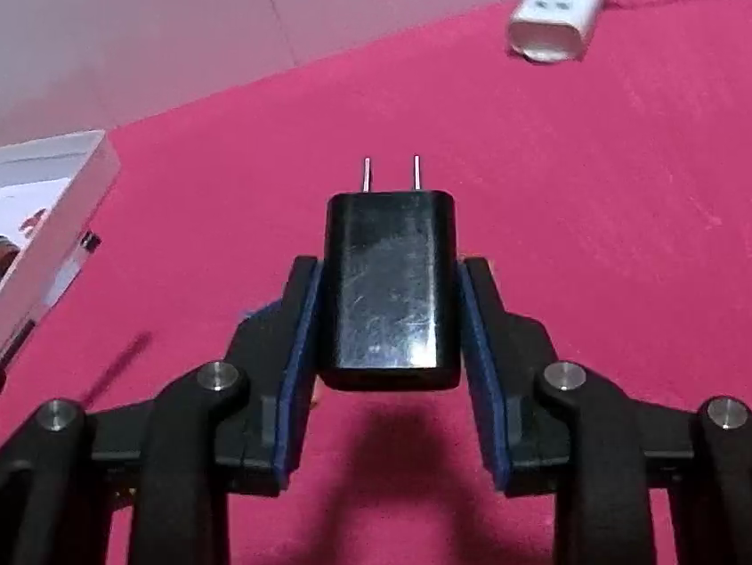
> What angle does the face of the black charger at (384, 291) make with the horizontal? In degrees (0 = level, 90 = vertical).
19 degrees.
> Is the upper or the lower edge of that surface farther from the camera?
The upper edge.
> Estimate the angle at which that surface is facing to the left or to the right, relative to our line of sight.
6 degrees to the left.
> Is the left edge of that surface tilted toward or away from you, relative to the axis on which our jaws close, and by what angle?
5 degrees away from me.
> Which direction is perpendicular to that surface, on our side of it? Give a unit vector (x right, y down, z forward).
(-0.11, -0.39, -0.91)
